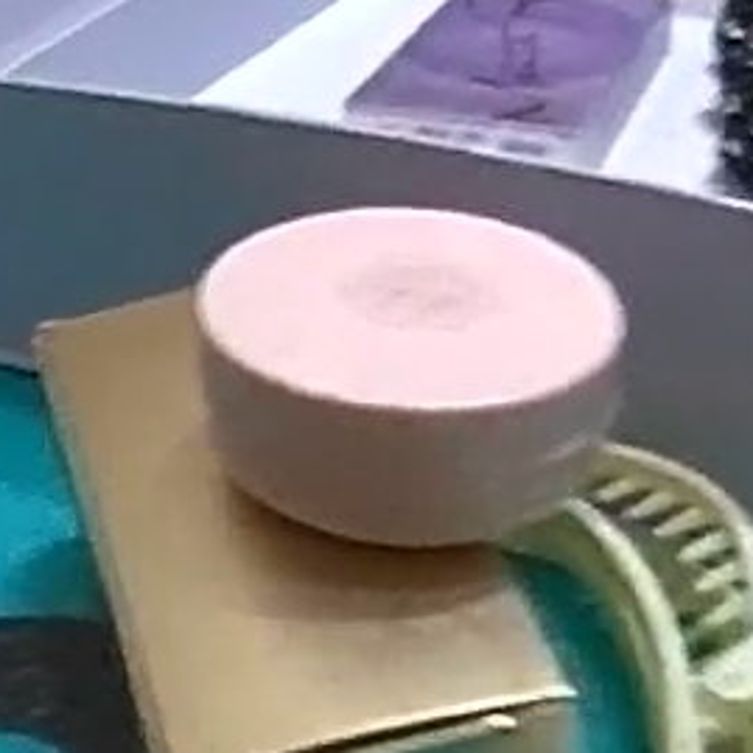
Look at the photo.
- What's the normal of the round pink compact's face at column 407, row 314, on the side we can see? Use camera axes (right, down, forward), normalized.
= (0.02, -0.85, -0.53)
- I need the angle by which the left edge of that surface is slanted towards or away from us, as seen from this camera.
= 3° towards us
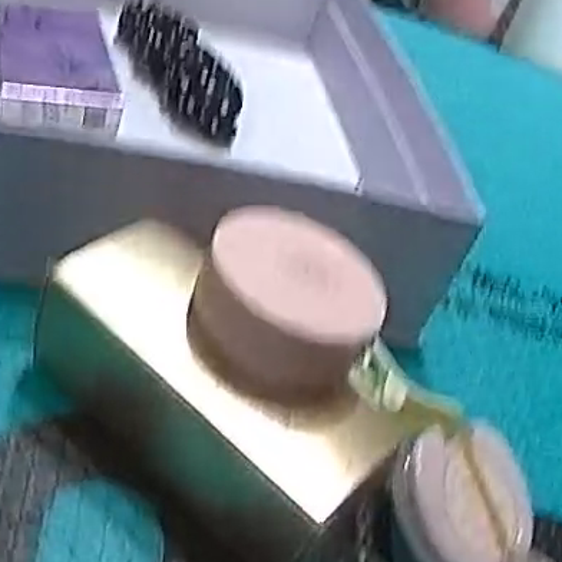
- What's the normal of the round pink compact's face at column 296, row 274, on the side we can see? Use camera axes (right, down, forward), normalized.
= (0.37, -0.72, -0.59)
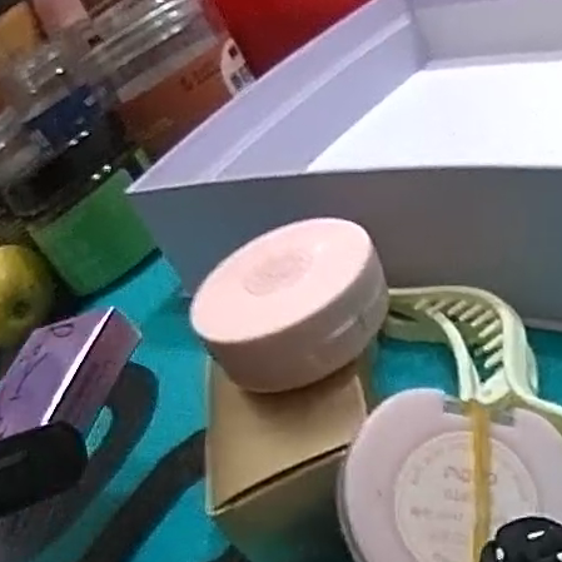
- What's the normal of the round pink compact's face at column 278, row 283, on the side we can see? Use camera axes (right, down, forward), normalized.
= (-0.41, -0.75, -0.52)
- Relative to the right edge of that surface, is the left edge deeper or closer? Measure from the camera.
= Deeper
